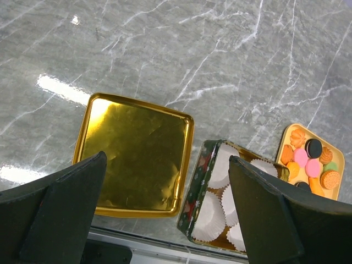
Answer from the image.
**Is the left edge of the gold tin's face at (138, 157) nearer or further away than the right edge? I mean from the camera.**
nearer

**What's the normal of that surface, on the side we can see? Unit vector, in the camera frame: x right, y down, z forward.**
[0.39, -0.04, -0.92]

